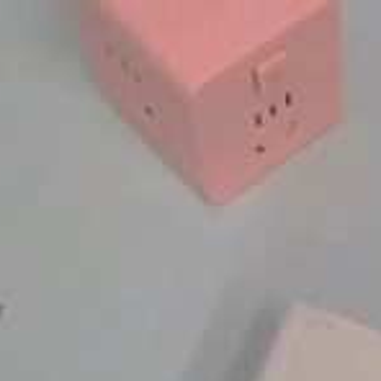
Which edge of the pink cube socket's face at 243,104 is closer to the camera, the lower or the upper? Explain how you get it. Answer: Normal (right, down, forward): (0.59, 0.64, -0.50)
Result: The upper edge
